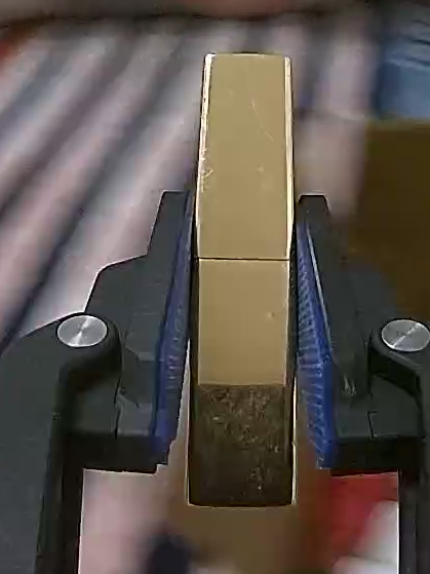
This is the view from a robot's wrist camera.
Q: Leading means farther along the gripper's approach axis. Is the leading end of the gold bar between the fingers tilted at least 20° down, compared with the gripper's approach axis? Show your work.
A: Ends: upper (251, 54); lower (232, 506)
Axis, lower to upper (right, down, forward): (0.06, -0.97, 0.22)
Fingers: (0.02, -0.59, 0.81)
Result: No.
